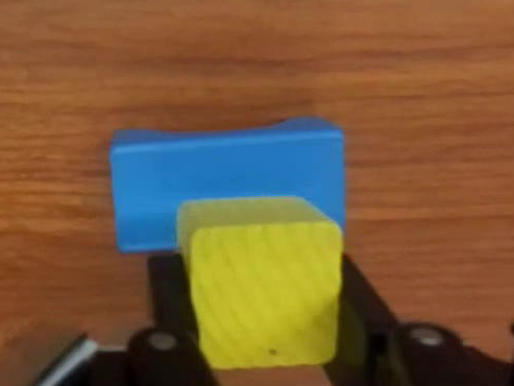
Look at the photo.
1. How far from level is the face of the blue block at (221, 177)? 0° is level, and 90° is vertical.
1 degree
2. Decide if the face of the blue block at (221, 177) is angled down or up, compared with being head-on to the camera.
down
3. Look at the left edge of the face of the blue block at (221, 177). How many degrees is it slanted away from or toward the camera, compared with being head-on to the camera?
toward by 4 degrees
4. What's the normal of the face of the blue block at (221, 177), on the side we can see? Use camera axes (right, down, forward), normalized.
x=0.11, y=0.22, z=-0.97
